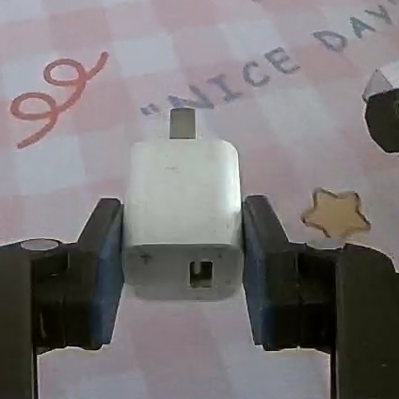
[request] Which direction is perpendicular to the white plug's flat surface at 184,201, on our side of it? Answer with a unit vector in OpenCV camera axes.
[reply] (0.00, -0.66, -0.75)
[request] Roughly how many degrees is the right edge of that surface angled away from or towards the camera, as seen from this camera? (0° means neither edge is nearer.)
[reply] 1 degree towards the camera
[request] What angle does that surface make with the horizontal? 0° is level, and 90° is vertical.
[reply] 6 degrees
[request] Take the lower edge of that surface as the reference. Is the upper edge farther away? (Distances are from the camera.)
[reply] yes
